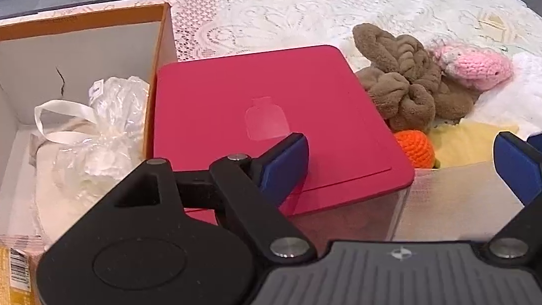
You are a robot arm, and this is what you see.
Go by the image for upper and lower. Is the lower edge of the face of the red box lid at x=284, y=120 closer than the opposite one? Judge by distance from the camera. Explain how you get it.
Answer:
Normal (right, down, forward): (-0.05, -0.66, -0.75)
Result: yes
